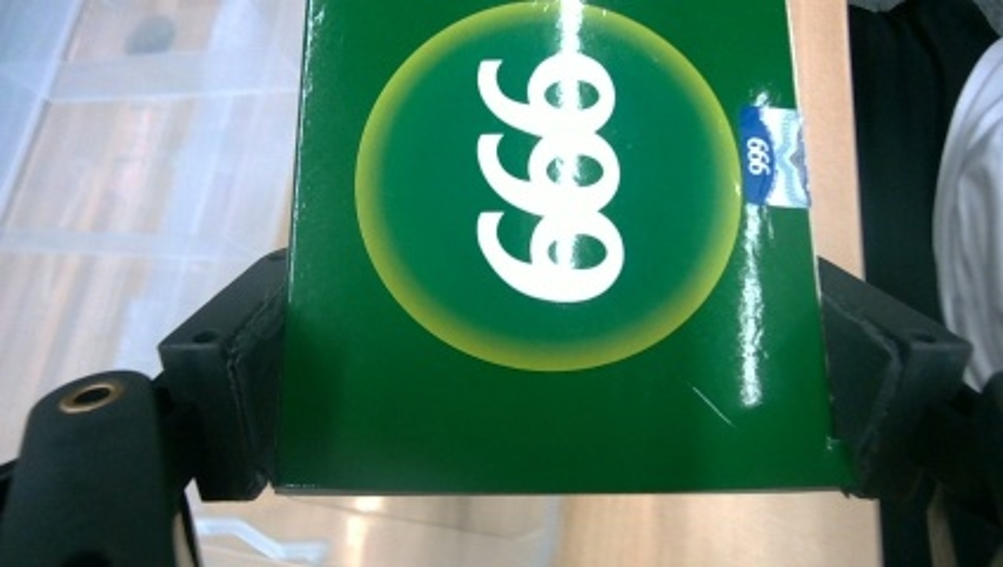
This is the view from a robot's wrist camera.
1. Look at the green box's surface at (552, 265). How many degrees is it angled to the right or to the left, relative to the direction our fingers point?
0°
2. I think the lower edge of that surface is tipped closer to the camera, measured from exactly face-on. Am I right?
Yep
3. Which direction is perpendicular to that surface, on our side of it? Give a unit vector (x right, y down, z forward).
[0.00, -0.17, -0.99]
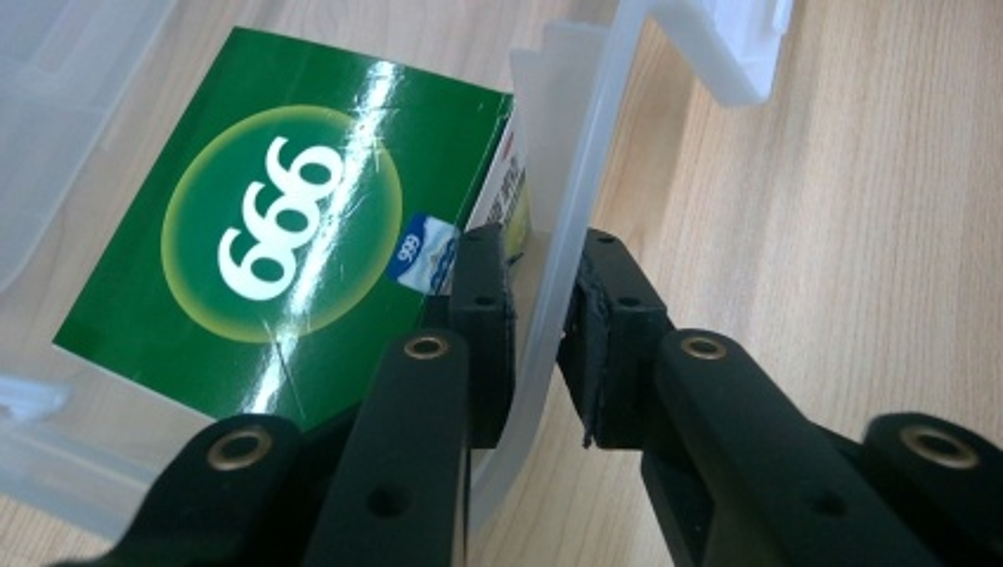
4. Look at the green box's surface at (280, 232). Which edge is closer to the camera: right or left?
Right
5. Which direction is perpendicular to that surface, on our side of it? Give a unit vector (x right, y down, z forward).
[-0.11, -0.27, -0.96]
